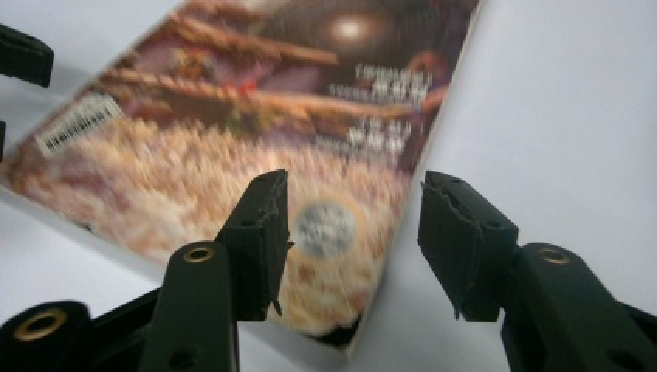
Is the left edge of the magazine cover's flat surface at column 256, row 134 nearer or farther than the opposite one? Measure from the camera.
Farther.
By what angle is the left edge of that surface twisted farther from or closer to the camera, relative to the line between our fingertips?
Farther by 5°.
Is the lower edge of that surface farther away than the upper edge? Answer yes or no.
No.
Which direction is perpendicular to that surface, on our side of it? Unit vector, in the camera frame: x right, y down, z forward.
[-0.08, -0.53, -0.85]
